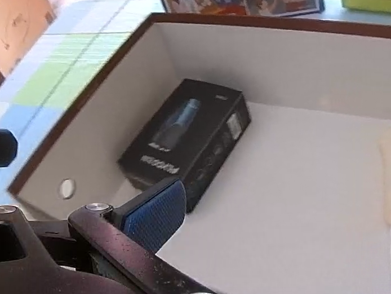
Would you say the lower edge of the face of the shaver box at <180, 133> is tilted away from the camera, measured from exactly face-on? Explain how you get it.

Normal (right, down, forward): (-0.32, -0.61, -0.73)
Result: nope

